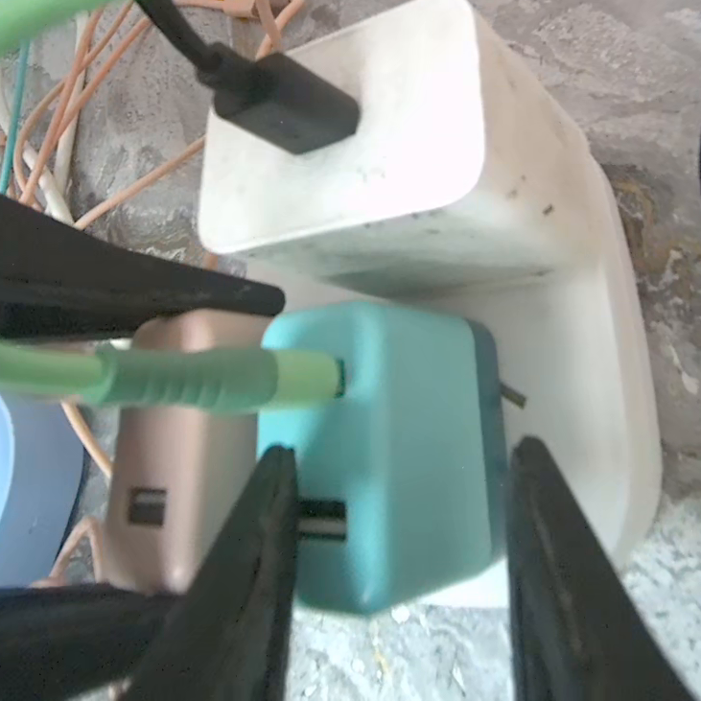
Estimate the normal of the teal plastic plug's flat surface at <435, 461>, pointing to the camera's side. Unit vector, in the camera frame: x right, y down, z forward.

(0.73, -0.04, -0.68)

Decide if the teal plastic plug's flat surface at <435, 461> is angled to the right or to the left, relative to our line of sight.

Right.

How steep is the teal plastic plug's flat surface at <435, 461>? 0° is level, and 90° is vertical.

83 deg.

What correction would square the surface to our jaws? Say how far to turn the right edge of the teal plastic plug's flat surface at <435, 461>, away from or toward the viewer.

Turn it toward the viewer by 50 deg.

